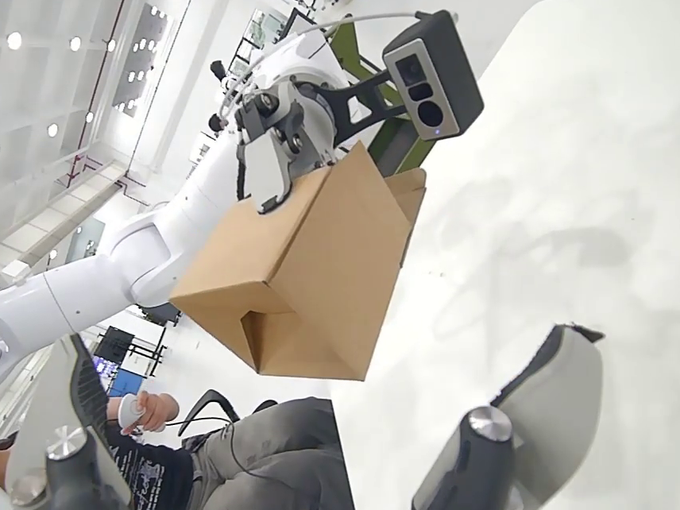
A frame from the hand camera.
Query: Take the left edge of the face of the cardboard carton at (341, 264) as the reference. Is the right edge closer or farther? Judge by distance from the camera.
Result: farther
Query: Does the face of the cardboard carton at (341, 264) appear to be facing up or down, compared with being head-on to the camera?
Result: up
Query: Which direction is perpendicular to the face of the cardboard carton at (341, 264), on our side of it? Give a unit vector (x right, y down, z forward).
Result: [0.76, -0.19, -0.62]
